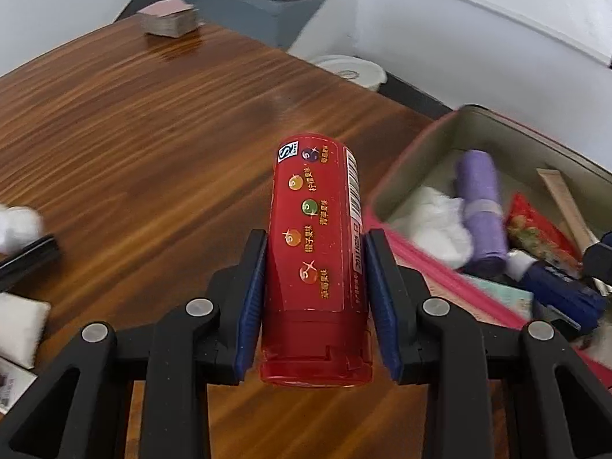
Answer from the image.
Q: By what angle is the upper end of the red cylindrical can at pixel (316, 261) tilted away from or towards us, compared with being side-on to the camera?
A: 24 degrees away.
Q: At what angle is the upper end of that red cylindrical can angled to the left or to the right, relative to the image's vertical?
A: 1 degree right.
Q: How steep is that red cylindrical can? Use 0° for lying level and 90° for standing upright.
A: 10 degrees.
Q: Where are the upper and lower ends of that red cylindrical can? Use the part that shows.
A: (317, 133) and (314, 386)
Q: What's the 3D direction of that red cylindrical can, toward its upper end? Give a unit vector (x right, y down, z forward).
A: [0.02, -0.90, 0.44]
